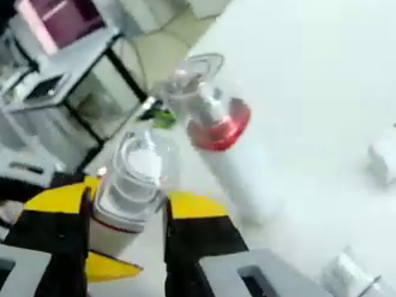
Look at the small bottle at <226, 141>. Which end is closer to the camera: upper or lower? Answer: upper
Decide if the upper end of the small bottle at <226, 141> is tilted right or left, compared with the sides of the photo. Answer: left
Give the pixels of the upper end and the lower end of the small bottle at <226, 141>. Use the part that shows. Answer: <178, 64> and <268, 219>
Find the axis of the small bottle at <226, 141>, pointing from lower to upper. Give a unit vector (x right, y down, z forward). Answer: x=-0.47, y=-0.71, z=-0.53
